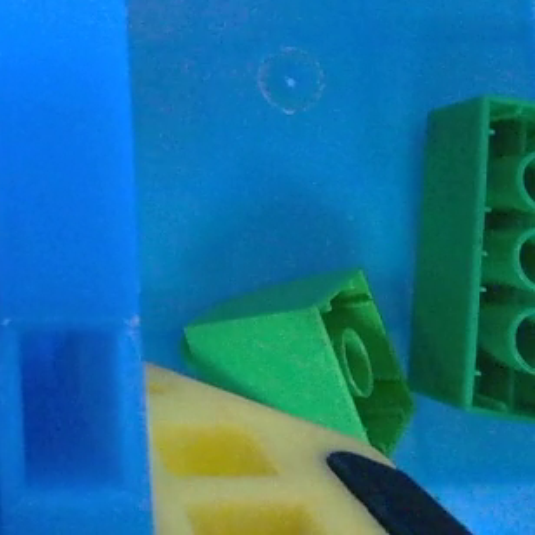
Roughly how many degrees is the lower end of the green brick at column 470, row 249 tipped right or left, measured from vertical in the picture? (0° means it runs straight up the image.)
Left by 1°
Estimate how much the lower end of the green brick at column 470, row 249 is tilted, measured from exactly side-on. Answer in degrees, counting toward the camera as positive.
7
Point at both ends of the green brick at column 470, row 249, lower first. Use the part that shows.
column 468, row 408 and column 472, row 98
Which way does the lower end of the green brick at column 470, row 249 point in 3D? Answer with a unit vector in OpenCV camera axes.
[-0.11, 0.99, -0.06]
